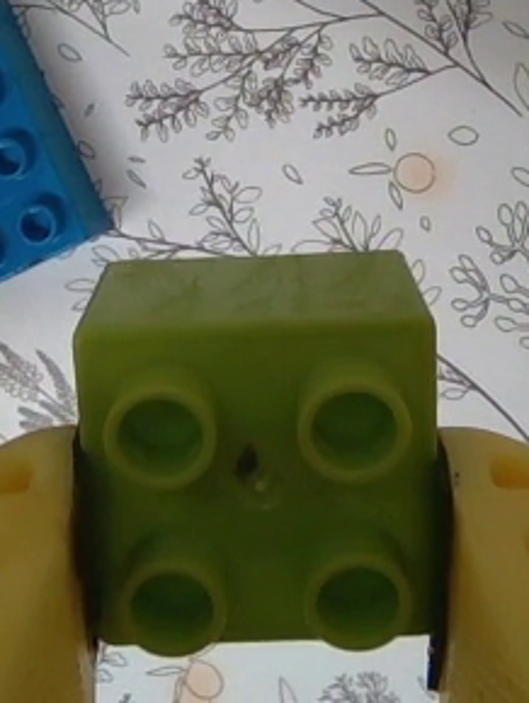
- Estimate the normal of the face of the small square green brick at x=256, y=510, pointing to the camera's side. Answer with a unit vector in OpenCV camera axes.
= (0.00, 0.32, -0.95)
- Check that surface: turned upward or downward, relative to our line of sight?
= downward
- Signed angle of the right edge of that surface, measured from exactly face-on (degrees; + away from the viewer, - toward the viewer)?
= -1
